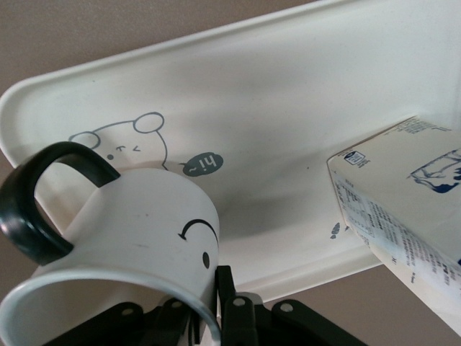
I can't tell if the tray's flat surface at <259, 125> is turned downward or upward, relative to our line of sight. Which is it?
Down

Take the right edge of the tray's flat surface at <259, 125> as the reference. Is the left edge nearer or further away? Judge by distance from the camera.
Nearer

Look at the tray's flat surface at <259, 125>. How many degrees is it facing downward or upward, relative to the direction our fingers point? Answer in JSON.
{"direction": "down", "degrees": 22}

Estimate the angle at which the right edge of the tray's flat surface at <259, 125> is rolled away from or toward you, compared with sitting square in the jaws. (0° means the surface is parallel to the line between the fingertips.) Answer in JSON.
{"direction": "away", "degrees": 9}

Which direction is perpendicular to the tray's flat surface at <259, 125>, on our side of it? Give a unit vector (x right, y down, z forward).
x=0.16, y=0.44, z=-0.88

